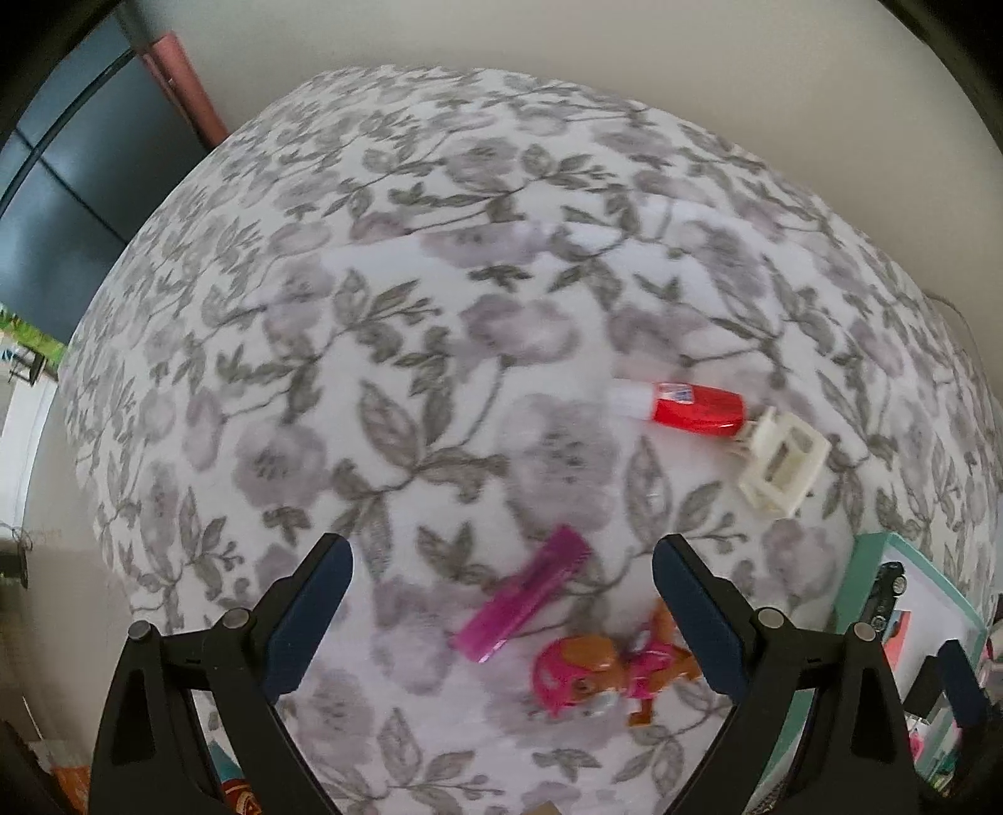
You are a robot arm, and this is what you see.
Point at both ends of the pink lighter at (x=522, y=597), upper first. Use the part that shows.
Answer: (x=579, y=535) and (x=462, y=655)
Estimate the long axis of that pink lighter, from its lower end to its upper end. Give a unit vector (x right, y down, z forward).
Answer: (0.67, -0.72, 0.17)
